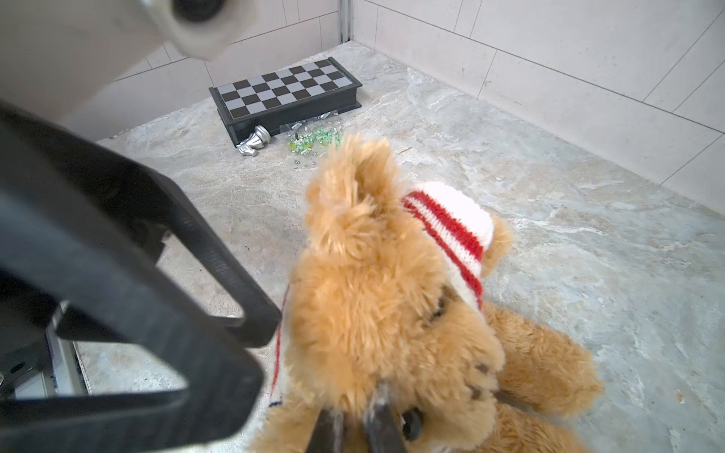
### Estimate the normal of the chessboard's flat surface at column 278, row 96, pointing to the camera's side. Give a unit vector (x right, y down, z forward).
[0.05, -0.60, -0.79]

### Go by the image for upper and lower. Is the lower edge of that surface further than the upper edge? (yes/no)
no

